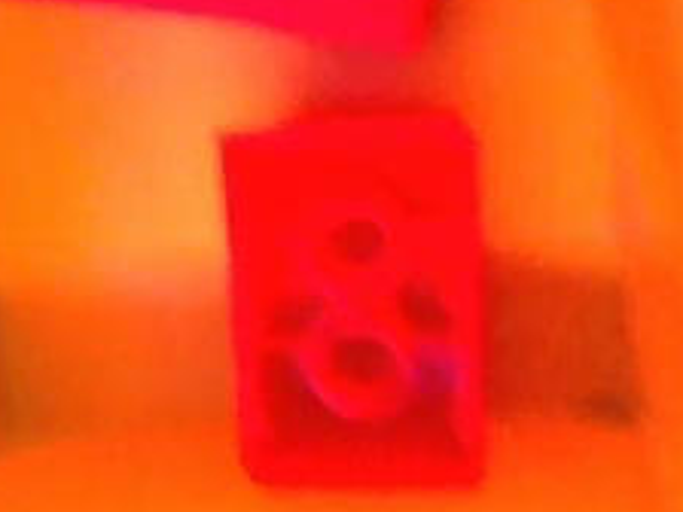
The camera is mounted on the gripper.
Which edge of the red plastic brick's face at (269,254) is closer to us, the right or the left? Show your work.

Normal (right, down, forward): (-0.15, 0.19, -0.97)
Result: right

